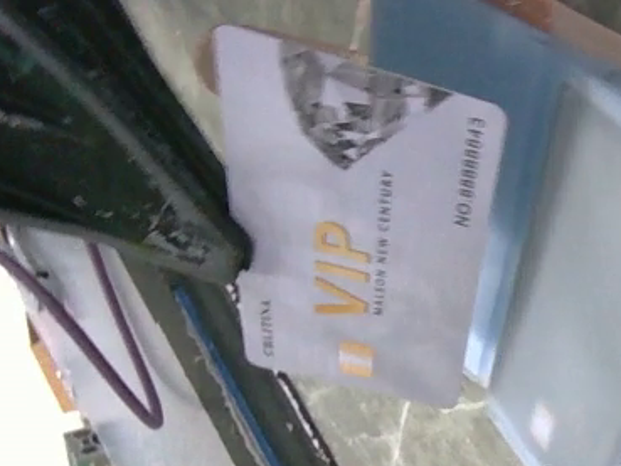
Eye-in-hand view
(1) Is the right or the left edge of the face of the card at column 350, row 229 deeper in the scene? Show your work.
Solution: Normal (right, down, forward): [-0.33, 0.52, -0.79]
Result: left
